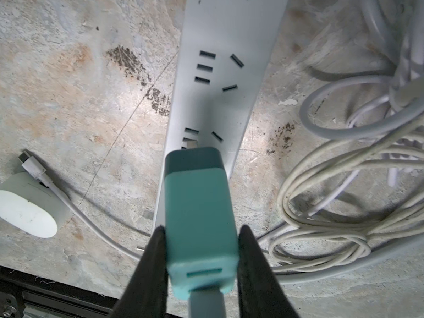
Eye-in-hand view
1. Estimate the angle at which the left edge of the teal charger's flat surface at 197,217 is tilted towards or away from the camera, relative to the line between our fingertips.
1° away
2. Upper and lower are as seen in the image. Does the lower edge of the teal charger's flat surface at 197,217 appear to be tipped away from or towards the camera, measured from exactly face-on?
towards
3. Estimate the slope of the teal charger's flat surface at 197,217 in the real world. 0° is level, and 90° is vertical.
68°
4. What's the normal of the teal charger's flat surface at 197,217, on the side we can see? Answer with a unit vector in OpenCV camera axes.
x=0.03, y=-0.47, z=-0.88
